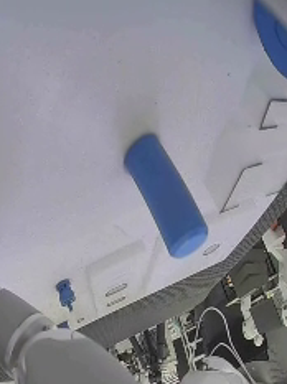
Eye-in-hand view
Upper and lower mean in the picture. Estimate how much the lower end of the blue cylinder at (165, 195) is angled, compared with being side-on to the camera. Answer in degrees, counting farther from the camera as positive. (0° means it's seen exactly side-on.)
-27
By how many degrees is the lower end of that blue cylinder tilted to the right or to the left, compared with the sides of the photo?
26° right.
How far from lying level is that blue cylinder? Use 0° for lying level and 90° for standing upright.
87°.
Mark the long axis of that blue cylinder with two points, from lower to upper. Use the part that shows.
(190, 253) and (135, 140)
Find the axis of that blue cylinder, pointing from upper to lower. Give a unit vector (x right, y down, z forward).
[0.44, 0.75, -0.48]
